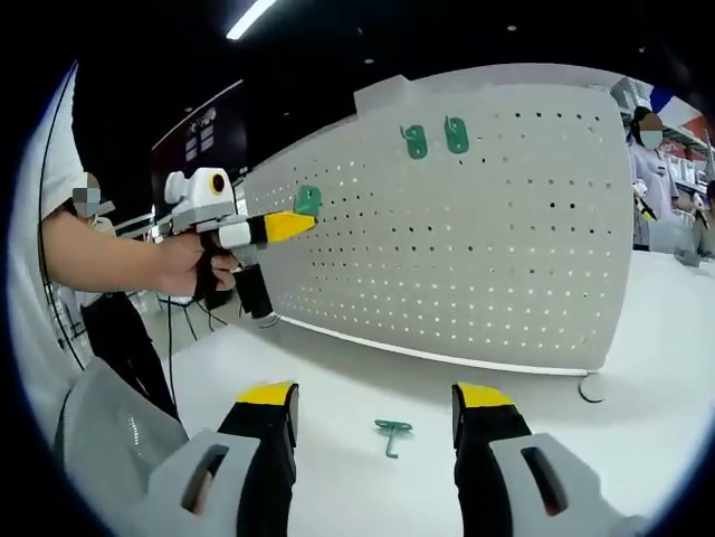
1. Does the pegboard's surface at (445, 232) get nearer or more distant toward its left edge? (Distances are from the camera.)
more distant
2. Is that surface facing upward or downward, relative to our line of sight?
down
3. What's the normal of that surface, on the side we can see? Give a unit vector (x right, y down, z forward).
x=-0.59, y=0.32, z=-0.74
